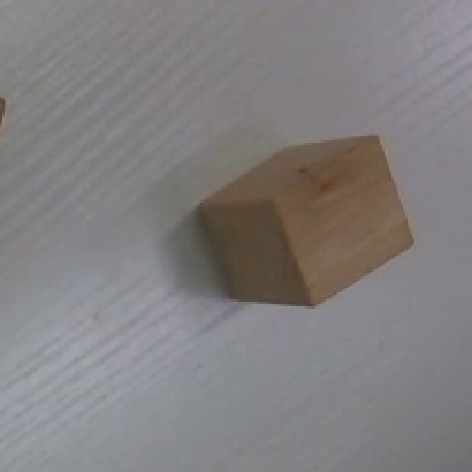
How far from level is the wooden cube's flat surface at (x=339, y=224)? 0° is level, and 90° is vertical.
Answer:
2 degrees
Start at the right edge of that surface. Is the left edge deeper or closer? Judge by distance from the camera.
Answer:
Closer
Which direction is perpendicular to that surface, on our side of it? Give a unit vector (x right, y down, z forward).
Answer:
x=0.55, y=0.02, z=-0.84
